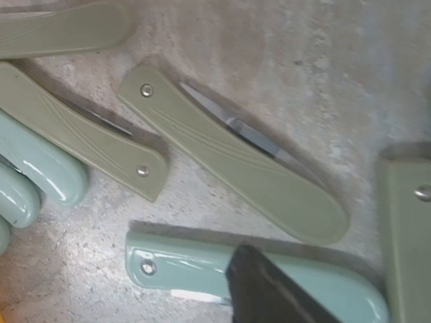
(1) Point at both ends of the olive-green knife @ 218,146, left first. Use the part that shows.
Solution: 127,74 and 338,242
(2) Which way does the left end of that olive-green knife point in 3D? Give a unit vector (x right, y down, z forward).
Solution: [-0.78, -0.60, -0.18]
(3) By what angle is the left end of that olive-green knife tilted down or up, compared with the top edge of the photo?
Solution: up by 39 deg
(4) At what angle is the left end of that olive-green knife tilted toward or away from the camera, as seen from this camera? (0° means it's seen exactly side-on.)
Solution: toward by 10 deg
